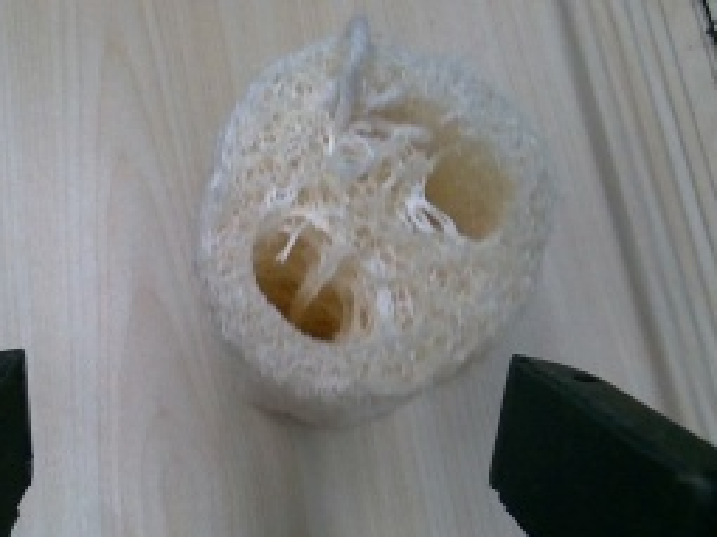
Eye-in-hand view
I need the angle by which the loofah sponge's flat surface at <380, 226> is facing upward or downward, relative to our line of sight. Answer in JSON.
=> {"direction": "up", "degrees": 7}
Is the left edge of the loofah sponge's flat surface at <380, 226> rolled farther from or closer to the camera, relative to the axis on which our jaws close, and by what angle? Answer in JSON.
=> {"direction": "farther", "degrees": 2}
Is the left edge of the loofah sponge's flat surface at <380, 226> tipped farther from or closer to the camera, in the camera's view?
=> closer
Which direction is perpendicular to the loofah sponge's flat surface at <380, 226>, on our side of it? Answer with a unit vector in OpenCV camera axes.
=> [0.22, -0.06, -0.97]
